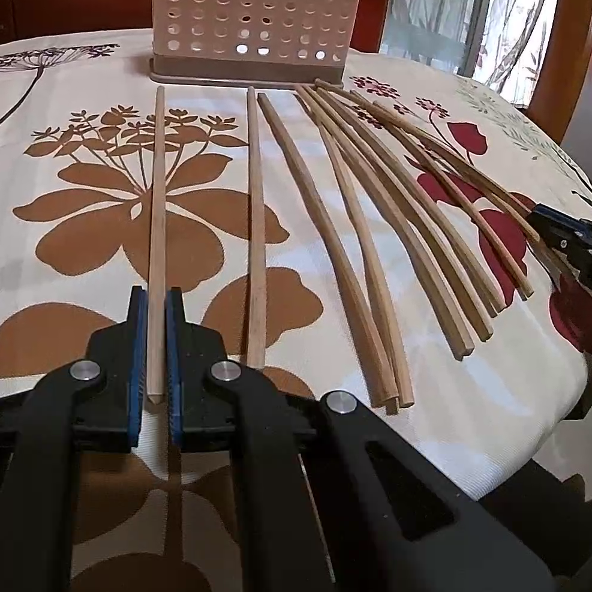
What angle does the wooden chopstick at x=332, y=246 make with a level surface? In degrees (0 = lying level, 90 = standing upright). 0°
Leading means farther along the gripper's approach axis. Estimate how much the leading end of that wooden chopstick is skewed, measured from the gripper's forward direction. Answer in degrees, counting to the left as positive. -1
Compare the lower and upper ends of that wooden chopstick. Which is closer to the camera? Lower
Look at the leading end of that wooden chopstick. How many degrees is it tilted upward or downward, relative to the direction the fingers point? Up by 26°
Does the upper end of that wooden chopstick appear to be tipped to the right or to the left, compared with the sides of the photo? Left
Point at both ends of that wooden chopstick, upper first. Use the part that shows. x=259, y=94 and x=386, y=403
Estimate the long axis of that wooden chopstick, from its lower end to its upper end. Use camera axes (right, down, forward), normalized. [-0.24, -0.81, 0.53]
